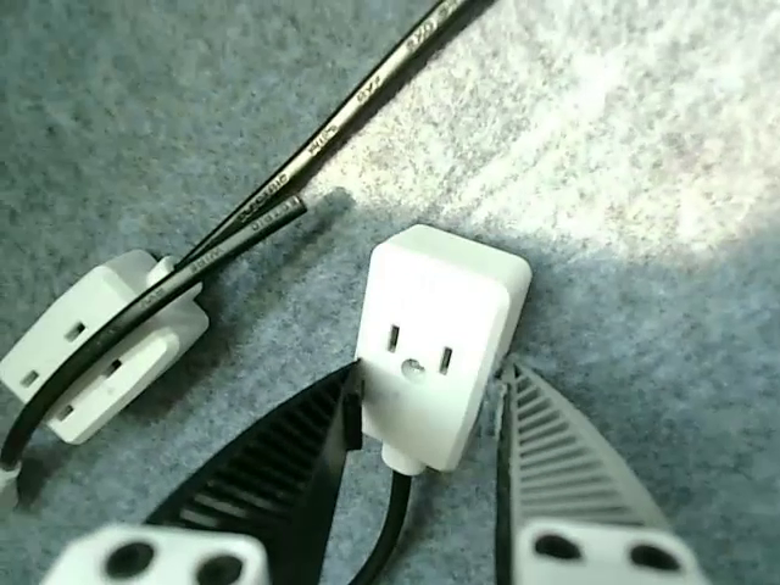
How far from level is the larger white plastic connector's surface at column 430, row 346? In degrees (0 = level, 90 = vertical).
8 degrees
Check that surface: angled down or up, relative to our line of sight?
Down
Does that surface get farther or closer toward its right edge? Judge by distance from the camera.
Closer
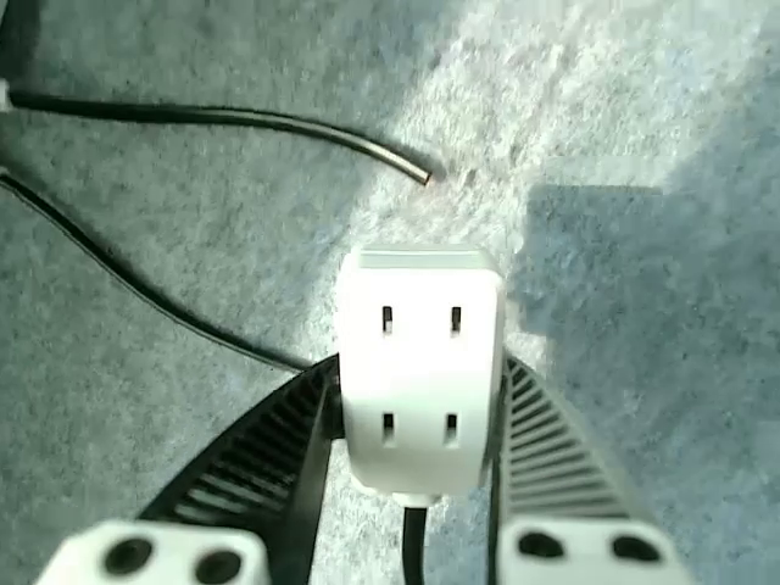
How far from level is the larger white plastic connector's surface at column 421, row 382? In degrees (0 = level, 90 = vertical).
5 degrees
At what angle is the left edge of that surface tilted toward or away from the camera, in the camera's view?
Away by 1 degree
